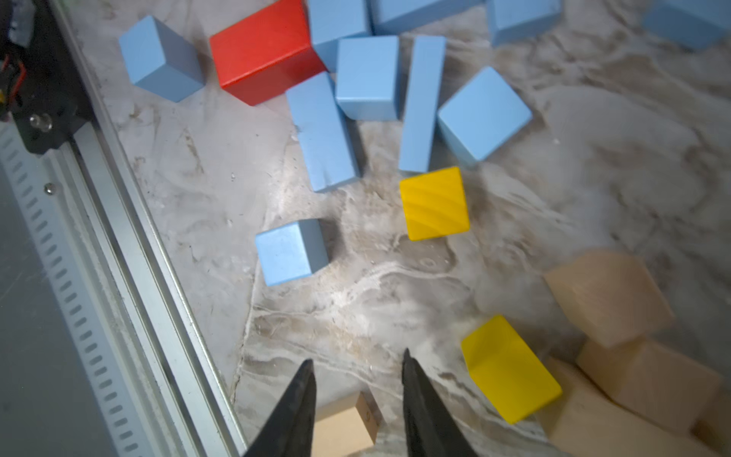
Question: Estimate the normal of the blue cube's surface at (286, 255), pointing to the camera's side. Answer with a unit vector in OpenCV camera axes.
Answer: (-0.20, 0.07, -0.98)

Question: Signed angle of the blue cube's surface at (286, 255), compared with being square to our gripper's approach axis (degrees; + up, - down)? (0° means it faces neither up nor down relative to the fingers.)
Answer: 23

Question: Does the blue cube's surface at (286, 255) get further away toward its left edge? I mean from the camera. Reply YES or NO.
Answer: YES

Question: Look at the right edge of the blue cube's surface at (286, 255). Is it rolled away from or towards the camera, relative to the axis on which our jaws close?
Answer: Towards.

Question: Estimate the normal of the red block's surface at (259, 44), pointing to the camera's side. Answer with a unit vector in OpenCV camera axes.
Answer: (-0.20, 0.06, -0.98)

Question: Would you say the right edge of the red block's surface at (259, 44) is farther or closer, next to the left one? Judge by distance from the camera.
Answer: Closer.

